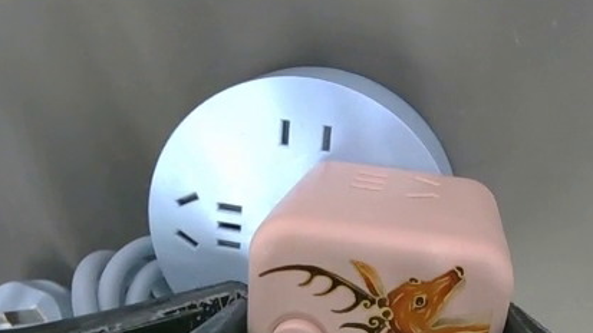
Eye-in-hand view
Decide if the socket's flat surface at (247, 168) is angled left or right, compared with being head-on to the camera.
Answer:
left
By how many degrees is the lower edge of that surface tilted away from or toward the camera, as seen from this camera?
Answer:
16° away from the camera
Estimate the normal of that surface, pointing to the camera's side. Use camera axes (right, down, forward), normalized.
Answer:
x=-0.30, y=0.25, z=-0.92
